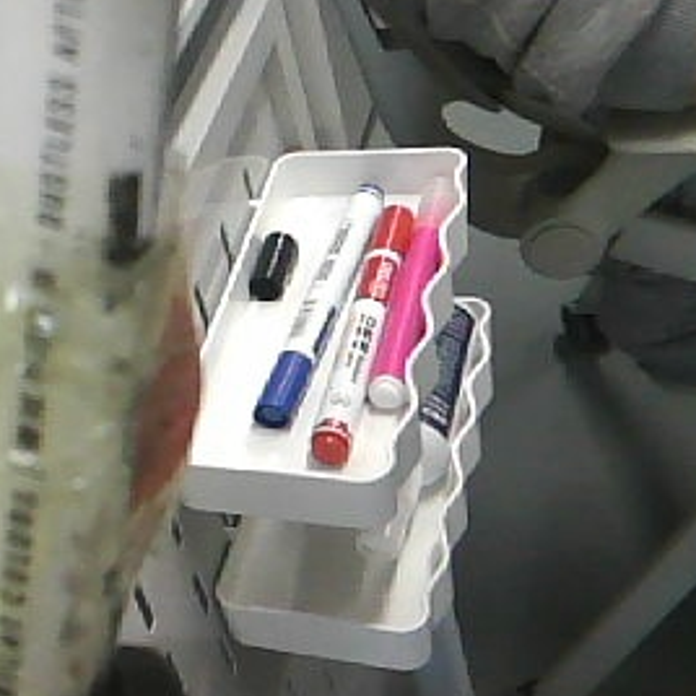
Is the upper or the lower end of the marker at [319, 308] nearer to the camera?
Lower.
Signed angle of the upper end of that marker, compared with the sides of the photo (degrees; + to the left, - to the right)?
-24
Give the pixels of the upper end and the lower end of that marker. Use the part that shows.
[375, 186] and [266, 427]
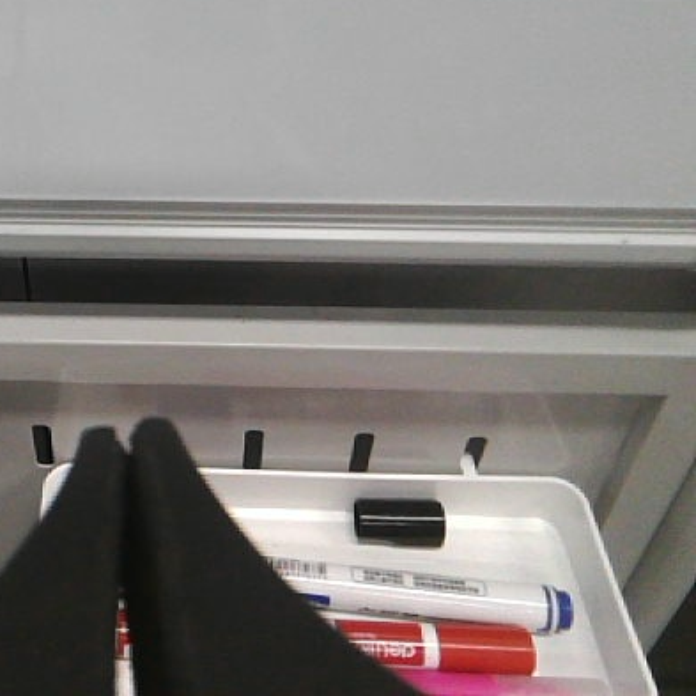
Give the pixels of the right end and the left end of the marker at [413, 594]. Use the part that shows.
[572, 611] and [269, 578]
